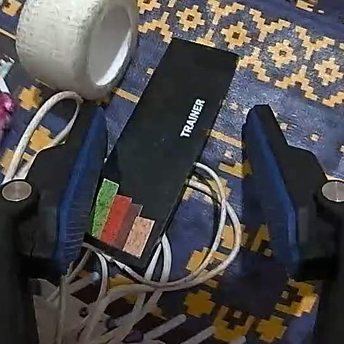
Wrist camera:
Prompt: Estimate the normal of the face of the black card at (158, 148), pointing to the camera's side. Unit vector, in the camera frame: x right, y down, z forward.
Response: [-0.10, -0.17, -0.98]

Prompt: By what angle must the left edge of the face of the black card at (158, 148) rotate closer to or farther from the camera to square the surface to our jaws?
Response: turn it 6° closer to the camera

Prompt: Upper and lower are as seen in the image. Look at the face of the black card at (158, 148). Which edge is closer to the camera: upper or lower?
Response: lower

